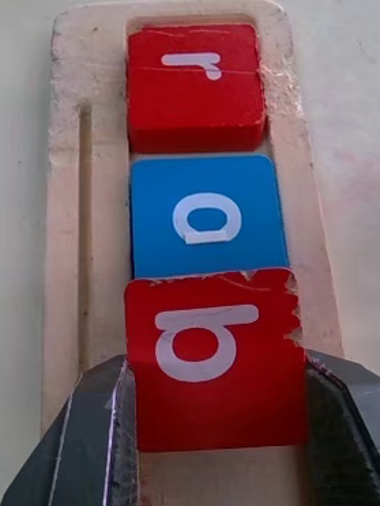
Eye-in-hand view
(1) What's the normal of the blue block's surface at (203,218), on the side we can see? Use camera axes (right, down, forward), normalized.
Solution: (0.04, -0.43, -0.90)
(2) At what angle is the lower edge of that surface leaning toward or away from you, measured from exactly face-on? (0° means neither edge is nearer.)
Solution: toward by 29°
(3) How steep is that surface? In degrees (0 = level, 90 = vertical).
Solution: 0°
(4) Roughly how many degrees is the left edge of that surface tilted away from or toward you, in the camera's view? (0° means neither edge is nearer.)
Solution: toward by 4°
